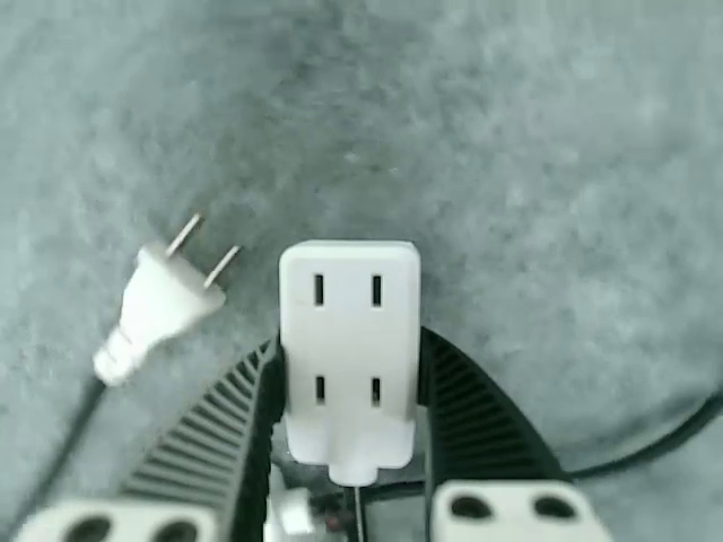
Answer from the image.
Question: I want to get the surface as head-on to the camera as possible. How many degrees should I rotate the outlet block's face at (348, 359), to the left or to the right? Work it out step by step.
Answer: Normal (right, down, forward): [-0.09, 0.23, -0.97]
Result: turn it to the right by 7°

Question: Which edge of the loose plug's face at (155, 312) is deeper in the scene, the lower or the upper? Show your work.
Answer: Normal (right, down, forward): [-0.13, 0.14, -0.98]
Result: the lower edge

